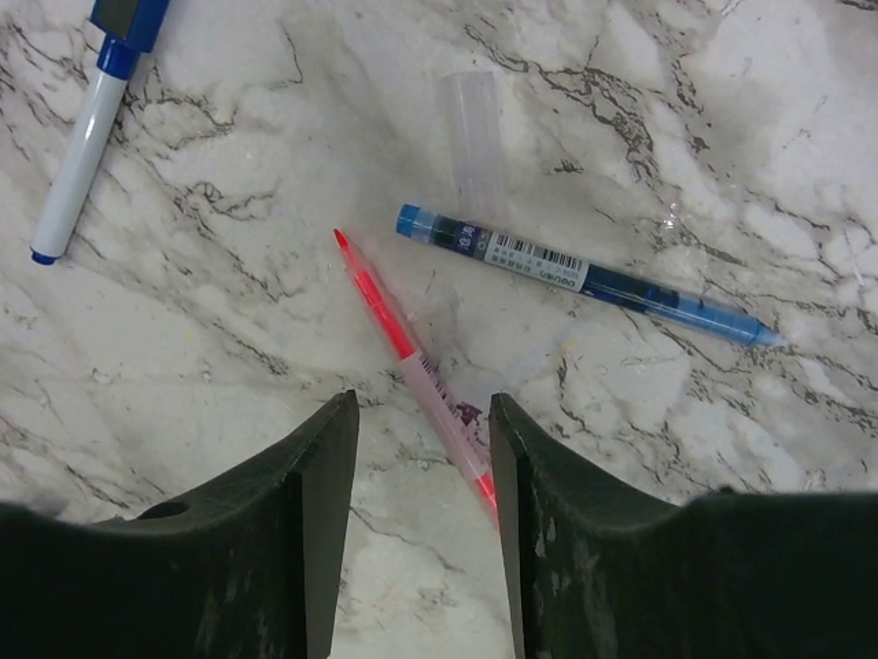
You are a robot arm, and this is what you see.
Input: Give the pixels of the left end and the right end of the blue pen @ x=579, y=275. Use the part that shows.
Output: x=398, y=216 and x=785, y=343
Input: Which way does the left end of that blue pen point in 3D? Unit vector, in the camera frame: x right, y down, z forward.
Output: (-0.95, -0.31, 0.04)
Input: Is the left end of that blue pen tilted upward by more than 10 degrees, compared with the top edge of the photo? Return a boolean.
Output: True
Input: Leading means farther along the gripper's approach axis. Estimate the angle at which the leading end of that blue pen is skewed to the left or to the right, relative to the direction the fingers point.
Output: 74 degrees to the left
